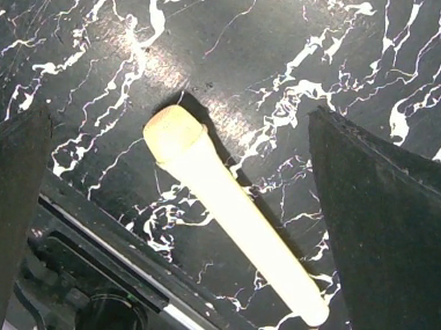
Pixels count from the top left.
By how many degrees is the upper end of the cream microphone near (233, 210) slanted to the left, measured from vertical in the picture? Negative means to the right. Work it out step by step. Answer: Ends: upper (156, 114); lower (323, 322)
Result: 39
